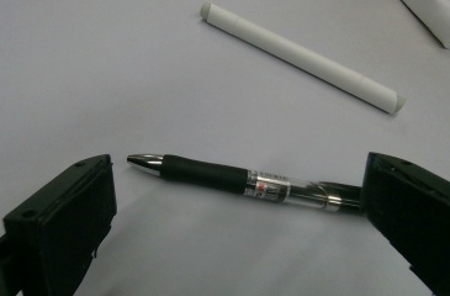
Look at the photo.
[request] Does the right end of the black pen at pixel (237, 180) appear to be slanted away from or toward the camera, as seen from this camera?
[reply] away from the camera
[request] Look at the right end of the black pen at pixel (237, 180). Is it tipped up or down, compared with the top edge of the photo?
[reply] down
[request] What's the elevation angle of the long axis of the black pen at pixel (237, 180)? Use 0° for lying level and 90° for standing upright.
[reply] 0 degrees
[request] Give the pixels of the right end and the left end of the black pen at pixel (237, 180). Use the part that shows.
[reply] (360, 204) and (127, 158)
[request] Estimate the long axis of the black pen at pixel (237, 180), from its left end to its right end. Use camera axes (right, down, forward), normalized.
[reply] x=0.98, y=0.20, z=0.09
